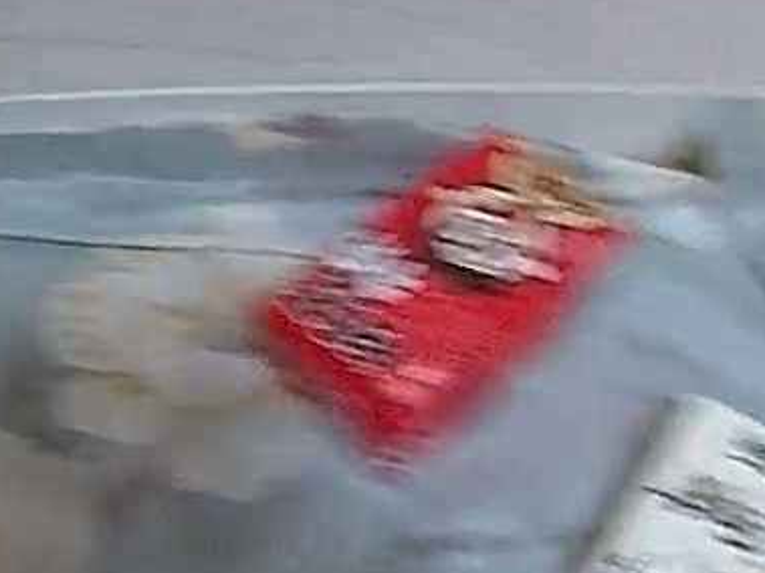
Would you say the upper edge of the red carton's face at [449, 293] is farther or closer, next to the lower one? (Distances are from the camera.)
farther

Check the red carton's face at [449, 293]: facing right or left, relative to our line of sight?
right

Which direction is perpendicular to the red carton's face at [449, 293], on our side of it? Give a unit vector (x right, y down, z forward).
(0.10, -0.51, -0.85)

